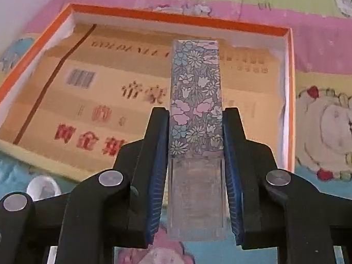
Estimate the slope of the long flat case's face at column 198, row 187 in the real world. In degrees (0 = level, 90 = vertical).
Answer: 22°
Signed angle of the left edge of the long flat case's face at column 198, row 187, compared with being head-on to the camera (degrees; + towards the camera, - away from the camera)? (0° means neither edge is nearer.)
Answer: -2
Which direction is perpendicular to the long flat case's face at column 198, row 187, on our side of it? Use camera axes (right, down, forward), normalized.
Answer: [-0.10, -0.22, -0.97]
